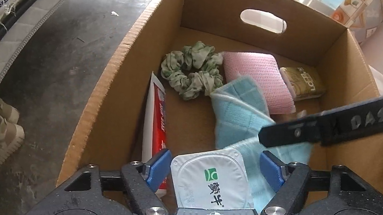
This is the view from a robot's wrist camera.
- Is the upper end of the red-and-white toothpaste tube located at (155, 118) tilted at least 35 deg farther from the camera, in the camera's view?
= No
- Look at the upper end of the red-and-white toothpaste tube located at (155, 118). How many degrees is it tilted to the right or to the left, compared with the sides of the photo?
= 2 deg right
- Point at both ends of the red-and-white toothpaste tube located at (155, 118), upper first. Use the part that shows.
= (157, 72) and (154, 163)
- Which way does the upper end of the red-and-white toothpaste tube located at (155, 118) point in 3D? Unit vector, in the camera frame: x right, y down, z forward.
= [-0.04, -0.89, 0.45]
